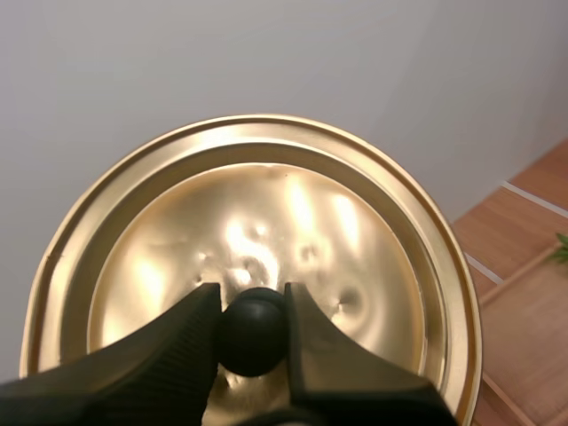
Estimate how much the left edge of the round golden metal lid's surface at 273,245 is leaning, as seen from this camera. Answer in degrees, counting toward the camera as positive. -2
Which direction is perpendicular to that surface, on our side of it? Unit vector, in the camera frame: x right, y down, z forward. [0.00, -0.18, -0.98]
